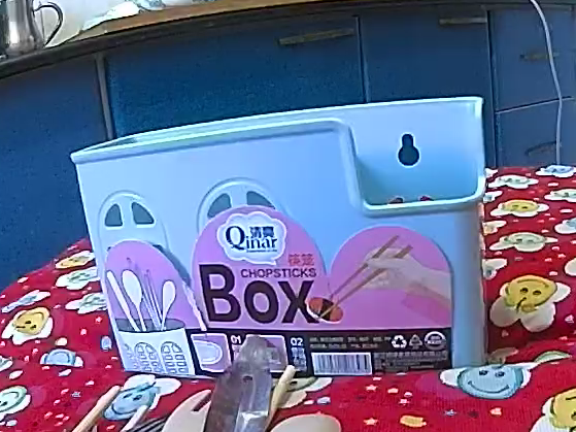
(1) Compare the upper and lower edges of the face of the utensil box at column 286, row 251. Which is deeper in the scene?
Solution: lower
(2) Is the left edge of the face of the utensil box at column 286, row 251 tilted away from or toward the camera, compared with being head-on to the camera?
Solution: away
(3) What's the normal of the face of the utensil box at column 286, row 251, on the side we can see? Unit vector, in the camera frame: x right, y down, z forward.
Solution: x=-0.30, y=0.26, z=-0.92
